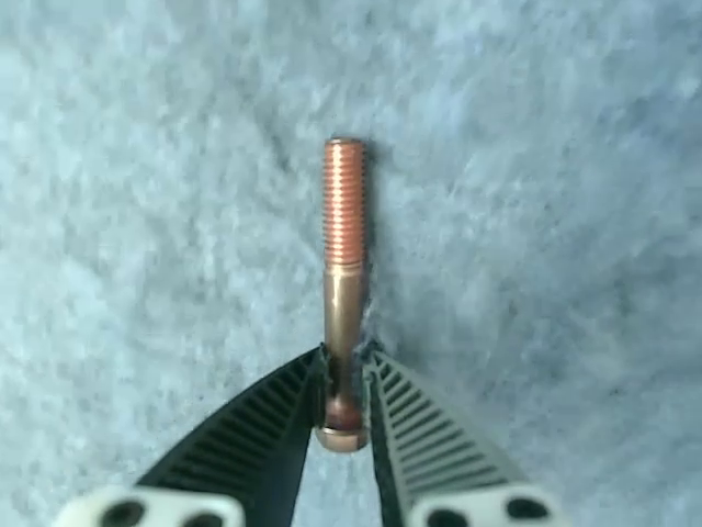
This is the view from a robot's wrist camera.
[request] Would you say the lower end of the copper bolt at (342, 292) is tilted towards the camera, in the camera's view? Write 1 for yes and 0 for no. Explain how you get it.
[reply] Ends: lower (341, 451); upper (343, 138)
Axis, upper to lower (right, down, forward): [-0.01, 0.97, 0.23]
Result: 0
